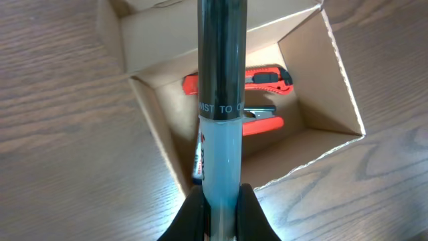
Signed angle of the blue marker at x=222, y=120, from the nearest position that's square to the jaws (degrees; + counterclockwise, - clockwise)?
0
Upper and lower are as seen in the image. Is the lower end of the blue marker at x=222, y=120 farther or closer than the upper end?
Farther.
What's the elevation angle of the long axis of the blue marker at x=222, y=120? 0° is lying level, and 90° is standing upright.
10°.
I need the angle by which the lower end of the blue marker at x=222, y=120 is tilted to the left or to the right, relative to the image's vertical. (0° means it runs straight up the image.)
Left by 1°.
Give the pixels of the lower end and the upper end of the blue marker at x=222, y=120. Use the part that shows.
x=219, y=240 and x=223, y=0
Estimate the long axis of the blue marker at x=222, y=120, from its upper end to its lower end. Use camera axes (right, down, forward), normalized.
x=-0.01, y=0.98, z=0.22
